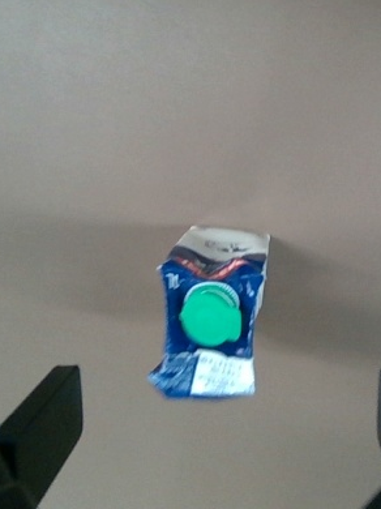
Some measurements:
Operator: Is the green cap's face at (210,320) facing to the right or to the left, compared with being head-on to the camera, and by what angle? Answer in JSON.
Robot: {"direction": "left", "degrees": 14}
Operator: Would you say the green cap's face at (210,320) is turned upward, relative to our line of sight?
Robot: no
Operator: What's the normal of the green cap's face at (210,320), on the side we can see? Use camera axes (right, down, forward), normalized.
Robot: [-0.27, 0.21, -0.94]
